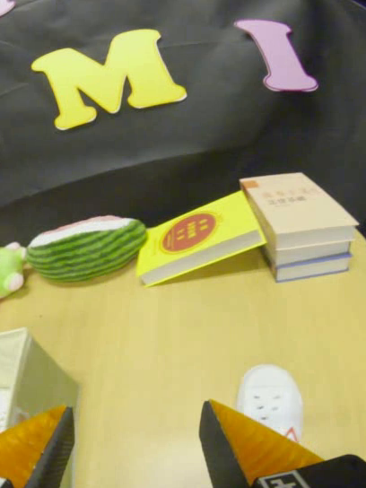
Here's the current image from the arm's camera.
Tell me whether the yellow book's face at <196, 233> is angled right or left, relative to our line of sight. left
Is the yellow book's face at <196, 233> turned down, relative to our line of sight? no
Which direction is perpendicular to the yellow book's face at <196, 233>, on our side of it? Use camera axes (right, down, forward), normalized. (-0.48, -0.71, -0.52)
